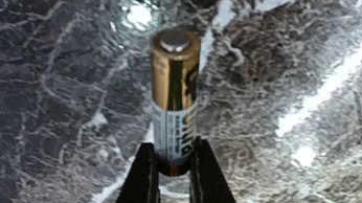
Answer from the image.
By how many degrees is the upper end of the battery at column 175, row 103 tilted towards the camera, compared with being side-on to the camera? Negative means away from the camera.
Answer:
45
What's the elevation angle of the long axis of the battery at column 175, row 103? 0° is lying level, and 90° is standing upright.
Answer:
13 deg.
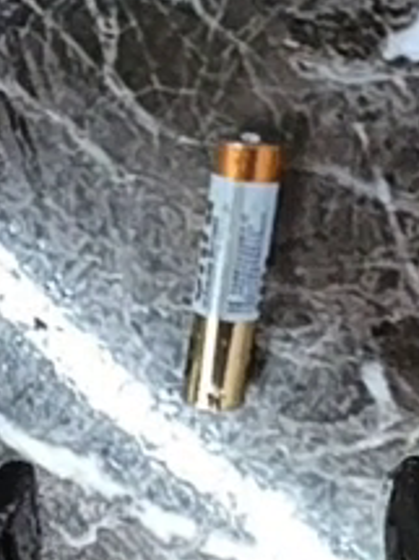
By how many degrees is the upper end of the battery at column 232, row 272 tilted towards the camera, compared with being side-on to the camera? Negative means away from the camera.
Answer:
15
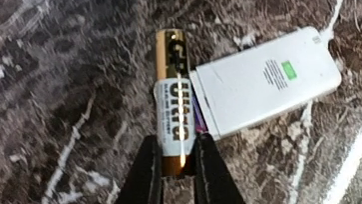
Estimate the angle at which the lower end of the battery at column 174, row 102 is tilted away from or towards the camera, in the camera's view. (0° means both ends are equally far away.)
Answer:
Towards by 11 deg.
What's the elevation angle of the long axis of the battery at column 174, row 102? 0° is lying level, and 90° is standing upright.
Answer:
5 deg.
